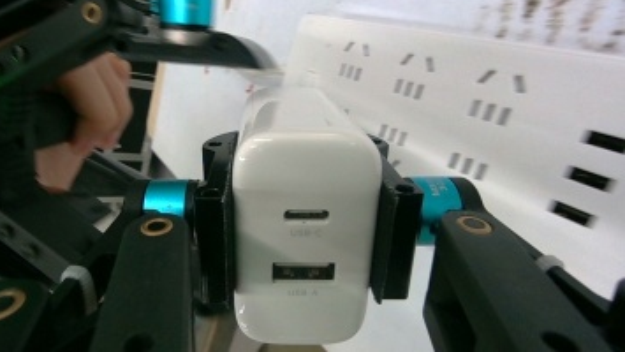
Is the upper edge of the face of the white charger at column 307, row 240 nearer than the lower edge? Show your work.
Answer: Normal (right, down, forward): (0.13, 0.36, -0.92)
Result: yes
